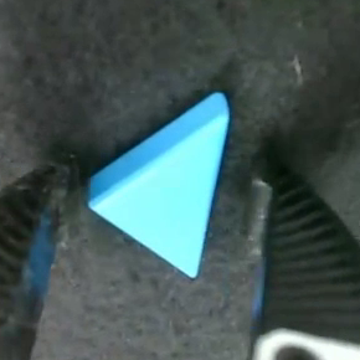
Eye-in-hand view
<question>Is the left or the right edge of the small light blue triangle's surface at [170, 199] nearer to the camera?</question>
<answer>the left edge</answer>
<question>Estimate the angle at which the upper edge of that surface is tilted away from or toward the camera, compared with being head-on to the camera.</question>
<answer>toward the camera by 47 degrees</answer>
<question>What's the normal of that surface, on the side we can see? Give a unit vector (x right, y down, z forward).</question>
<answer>[0.17, 0.70, -0.69]</answer>
